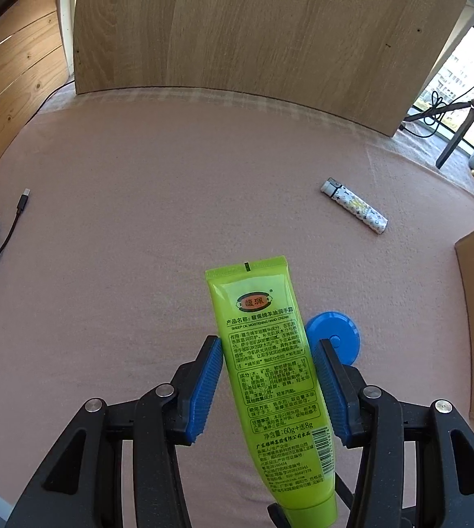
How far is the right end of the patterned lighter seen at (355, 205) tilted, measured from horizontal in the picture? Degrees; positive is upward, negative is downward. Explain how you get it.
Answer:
Ends: right (385, 230); left (323, 182)
Result: -38
